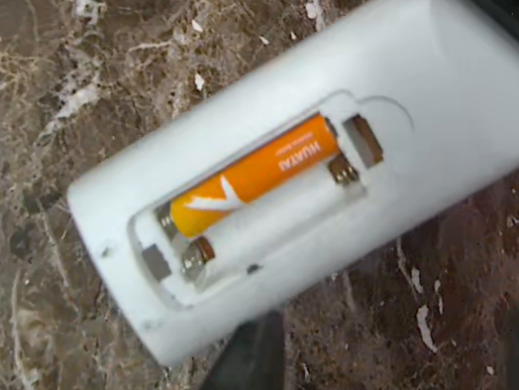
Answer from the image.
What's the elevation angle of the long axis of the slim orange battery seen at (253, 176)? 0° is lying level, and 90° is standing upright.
37°.
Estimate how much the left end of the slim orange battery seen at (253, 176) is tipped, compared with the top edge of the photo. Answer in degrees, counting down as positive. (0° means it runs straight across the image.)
31
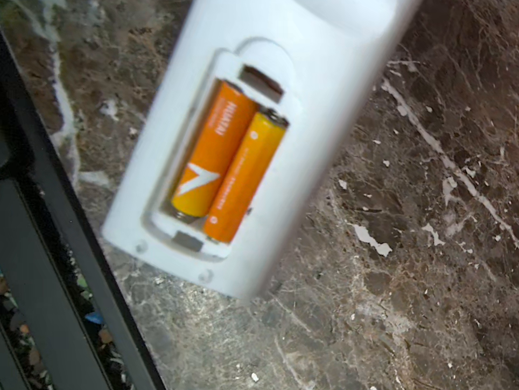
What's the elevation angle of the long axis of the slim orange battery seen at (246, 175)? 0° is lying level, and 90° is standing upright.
28°.
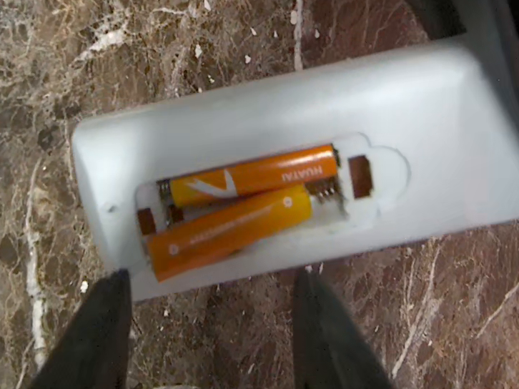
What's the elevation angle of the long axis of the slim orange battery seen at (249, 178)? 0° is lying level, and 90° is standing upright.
24°.
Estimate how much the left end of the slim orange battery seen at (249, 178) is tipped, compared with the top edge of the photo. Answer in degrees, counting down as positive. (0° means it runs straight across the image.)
13
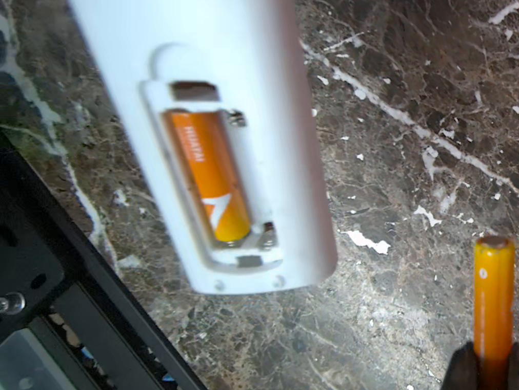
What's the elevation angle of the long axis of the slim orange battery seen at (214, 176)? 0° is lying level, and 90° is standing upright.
31°.
